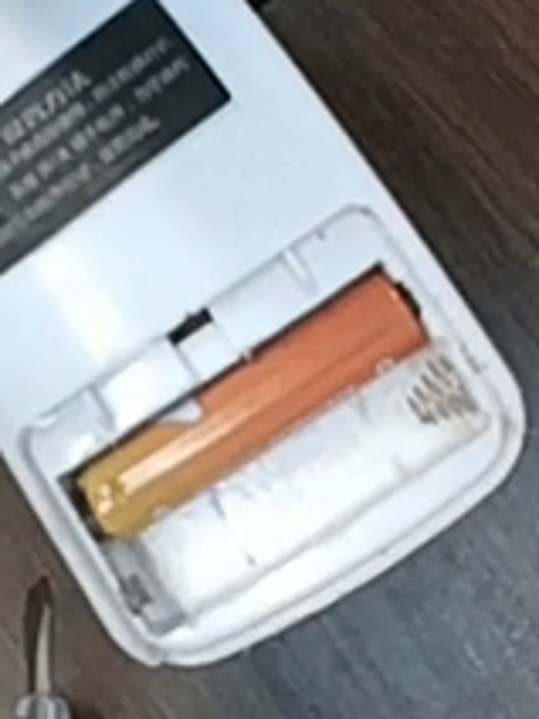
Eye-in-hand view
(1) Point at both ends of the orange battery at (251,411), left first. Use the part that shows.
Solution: (90,517) and (410,301)
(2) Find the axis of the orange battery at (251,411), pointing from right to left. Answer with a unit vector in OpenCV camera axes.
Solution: [-0.82, 0.56, 0.09]
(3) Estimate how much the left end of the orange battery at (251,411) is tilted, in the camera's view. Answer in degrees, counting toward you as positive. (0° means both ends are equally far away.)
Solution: -8
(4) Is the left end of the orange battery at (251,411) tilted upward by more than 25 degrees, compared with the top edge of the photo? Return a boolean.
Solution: false
